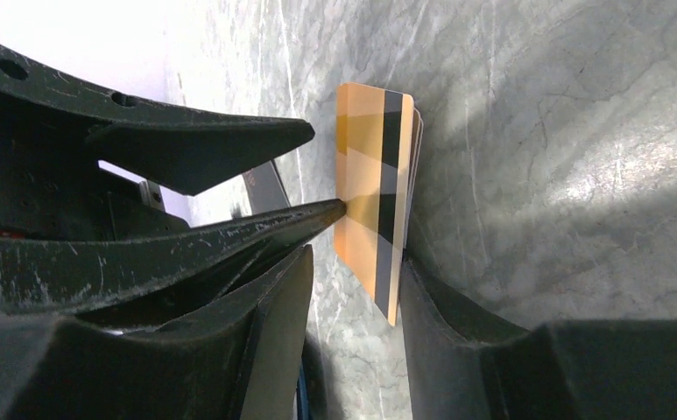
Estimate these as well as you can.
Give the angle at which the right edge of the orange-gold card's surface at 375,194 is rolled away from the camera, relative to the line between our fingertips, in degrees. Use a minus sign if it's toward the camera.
-57
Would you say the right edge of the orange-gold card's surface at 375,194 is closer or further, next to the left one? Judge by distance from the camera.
closer
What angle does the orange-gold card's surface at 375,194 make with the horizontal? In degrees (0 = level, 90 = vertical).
0 degrees
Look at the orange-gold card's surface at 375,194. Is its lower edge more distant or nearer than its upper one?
more distant
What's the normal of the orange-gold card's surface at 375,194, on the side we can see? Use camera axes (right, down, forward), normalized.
[-0.88, 0.18, -0.43]
